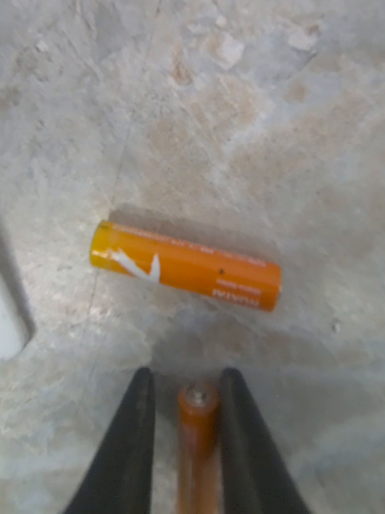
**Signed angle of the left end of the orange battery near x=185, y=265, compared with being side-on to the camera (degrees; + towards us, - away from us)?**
0

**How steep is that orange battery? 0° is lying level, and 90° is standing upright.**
0 deg

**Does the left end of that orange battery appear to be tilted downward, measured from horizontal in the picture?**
no

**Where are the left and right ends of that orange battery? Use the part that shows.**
x=92, y=240 and x=280, y=291

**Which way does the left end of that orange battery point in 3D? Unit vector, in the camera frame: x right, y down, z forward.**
x=-0.97, y=-0.24, z=-0.01

